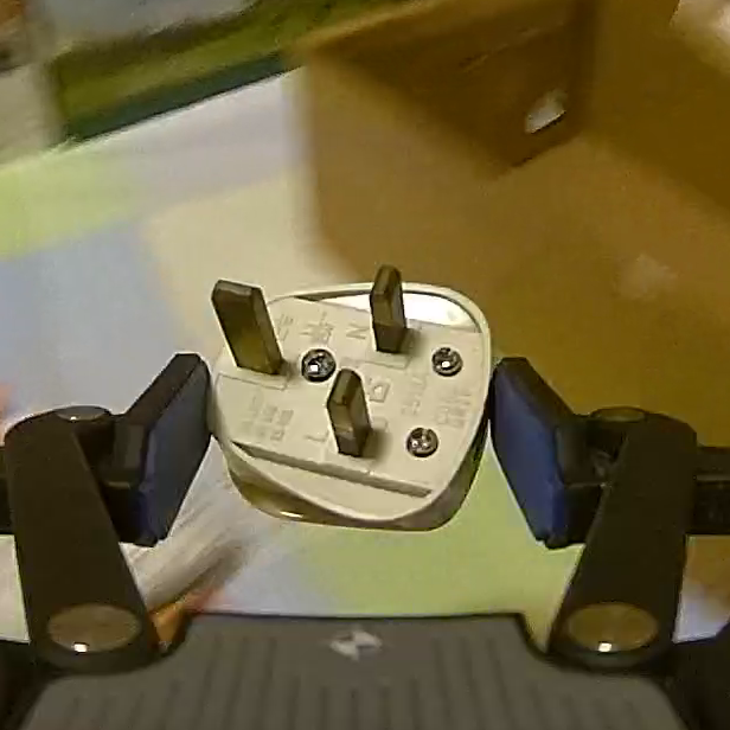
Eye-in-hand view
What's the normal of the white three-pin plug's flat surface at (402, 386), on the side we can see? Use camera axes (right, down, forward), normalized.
(-0.12, -0.47, -0.88)
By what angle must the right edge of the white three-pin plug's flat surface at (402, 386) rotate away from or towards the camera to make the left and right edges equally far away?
Turn it away from the camera by 5 degrees
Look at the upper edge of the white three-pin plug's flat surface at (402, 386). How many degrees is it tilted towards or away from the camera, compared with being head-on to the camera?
Away from the camera by 26 degrees
